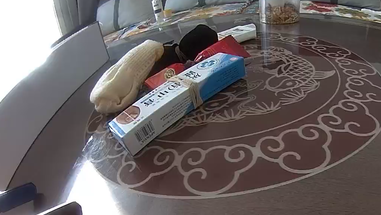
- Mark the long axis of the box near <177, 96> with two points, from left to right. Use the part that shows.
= <118, 143> and <242, 56>
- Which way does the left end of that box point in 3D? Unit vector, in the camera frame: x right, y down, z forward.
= x=-0.75, y=0.53, z=-0.38
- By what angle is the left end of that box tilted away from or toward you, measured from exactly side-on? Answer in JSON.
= {"direction": "toward", "degrees": 24}
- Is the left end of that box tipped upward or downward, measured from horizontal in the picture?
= down
